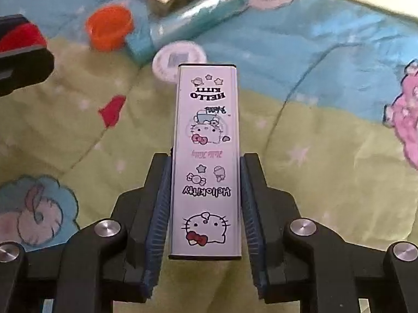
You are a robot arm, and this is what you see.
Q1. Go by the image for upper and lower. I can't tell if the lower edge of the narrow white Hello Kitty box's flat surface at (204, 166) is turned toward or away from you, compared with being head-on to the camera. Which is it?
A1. Toward.

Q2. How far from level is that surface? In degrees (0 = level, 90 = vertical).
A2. 7°.

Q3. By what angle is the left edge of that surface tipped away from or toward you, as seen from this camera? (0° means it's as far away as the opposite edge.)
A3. 0°.

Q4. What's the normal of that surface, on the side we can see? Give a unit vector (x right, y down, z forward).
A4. (0.02, -0.31, -0.95)

